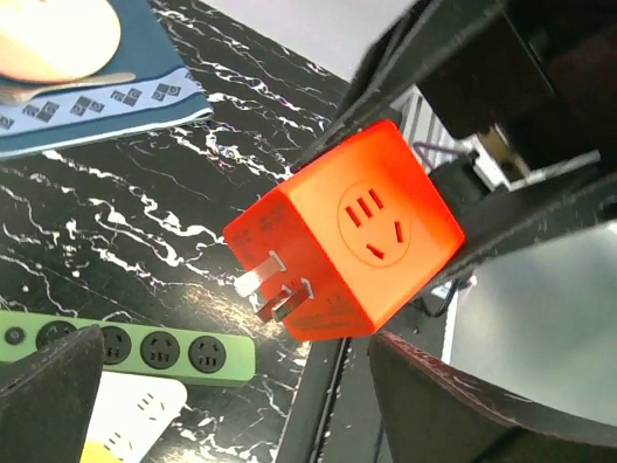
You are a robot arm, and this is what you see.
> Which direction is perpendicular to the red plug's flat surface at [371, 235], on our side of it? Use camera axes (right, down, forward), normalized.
[0.49, -0.26, -0.83]
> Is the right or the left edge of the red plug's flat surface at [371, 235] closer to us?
left
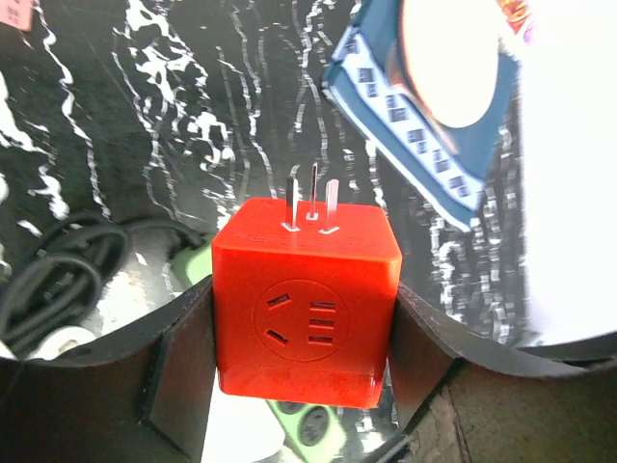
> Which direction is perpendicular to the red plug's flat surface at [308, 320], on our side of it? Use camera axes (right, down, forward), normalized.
[-0.06, 0.37, -0.93]
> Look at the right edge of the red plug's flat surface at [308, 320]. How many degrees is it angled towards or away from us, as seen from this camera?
towards by 4°
